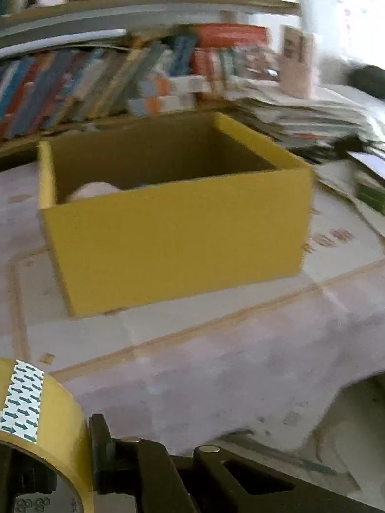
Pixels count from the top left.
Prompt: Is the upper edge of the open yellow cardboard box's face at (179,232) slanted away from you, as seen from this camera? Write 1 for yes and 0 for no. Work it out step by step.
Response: Normal (right, down, forward): (0.31, 0.56, -0.77)
Result: 0

